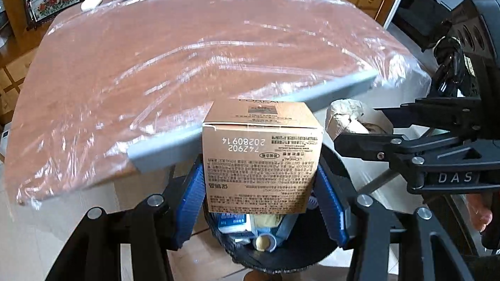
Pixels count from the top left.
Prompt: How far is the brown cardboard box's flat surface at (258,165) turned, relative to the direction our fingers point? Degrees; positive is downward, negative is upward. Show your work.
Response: Normal (right, down, forward): [-0.03, 0.43, -0.90]
Fingers: [0.03, -0.41, 0.91]
Result: 1

